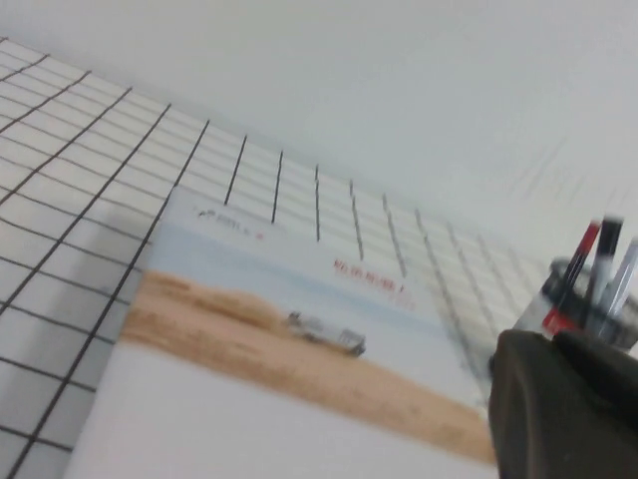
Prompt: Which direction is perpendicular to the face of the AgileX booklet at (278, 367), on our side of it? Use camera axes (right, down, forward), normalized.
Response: [0.43, -0.81, -0.39]

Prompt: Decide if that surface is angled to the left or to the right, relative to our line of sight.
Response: right

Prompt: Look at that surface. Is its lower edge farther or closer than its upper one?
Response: closer

